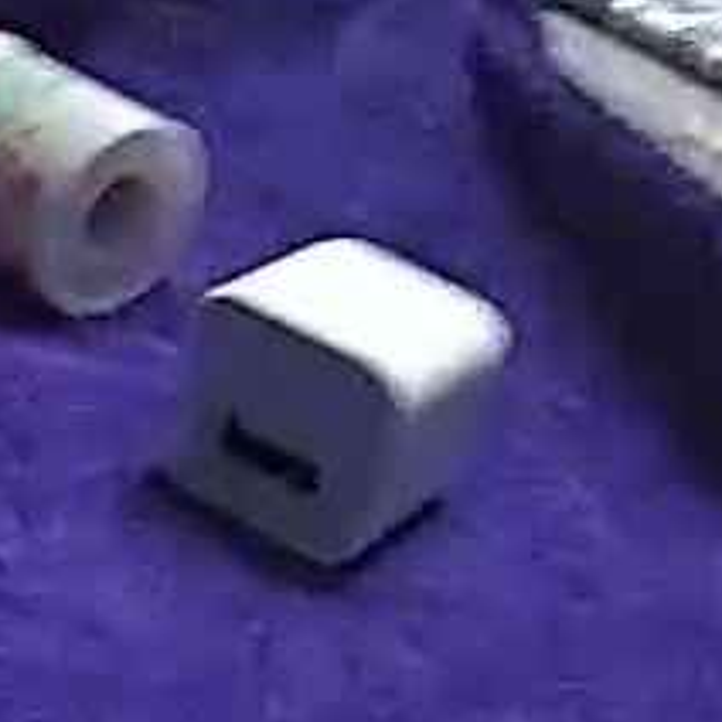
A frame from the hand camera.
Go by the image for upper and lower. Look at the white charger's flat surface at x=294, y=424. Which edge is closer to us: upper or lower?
Upper

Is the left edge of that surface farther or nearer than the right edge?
Farther

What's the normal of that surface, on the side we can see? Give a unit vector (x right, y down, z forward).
x=-0.38, y=0.17, z=-0.91

